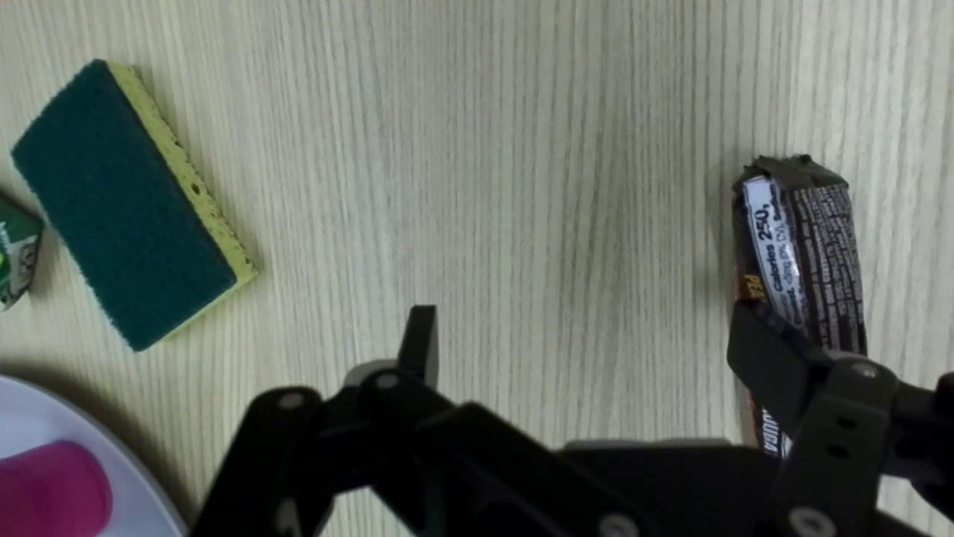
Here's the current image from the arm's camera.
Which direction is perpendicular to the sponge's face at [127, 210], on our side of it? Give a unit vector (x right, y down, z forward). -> [-0.29, 0.16, -0.95]
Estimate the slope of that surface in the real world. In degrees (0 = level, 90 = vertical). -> 1°
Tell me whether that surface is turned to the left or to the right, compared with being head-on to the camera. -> Left
